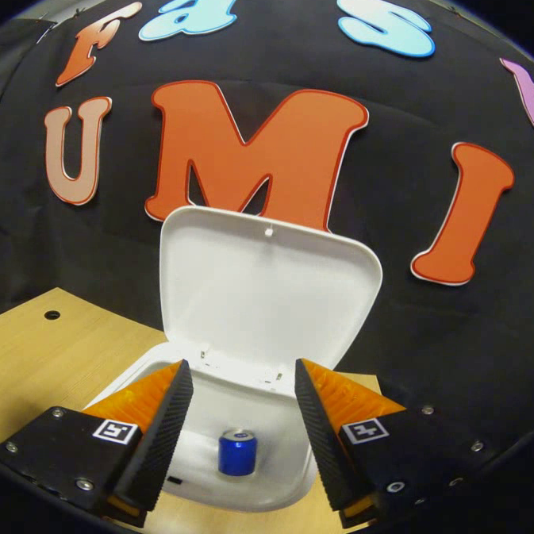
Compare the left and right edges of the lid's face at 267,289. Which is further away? left
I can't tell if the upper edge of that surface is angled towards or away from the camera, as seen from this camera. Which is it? towards
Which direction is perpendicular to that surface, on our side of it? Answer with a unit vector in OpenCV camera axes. [-0.24, 0.39, -0.89]
